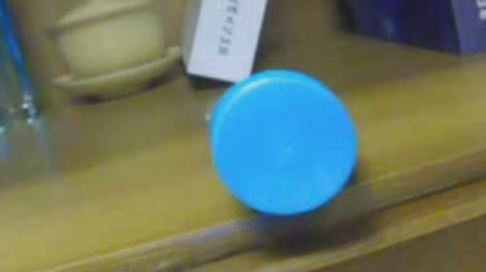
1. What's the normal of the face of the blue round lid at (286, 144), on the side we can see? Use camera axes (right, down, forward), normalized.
[0.07, 0.02, -1.00]
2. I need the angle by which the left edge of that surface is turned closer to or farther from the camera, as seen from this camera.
8 degrees closer to the camera
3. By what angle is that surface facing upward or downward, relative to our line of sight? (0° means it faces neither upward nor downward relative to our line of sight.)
2 degrees downward
